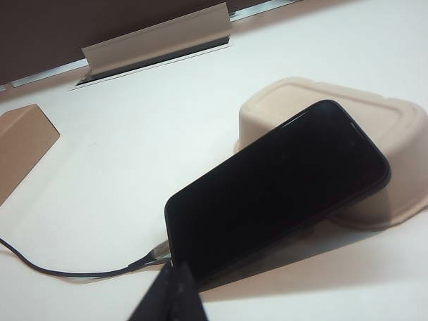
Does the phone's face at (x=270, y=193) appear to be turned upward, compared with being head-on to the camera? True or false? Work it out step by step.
Normal (right, down, forward): (-0.52, -0.44, -0.73)
Result: True

